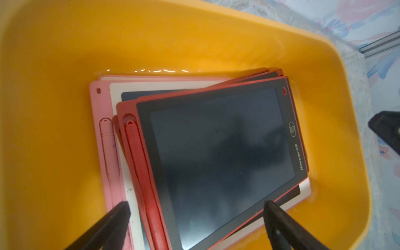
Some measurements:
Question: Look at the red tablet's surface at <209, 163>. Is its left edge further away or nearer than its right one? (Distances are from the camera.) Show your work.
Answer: Normal (right, down, forward): [0.42, -0.12, -0.90]
Result: Nearer.

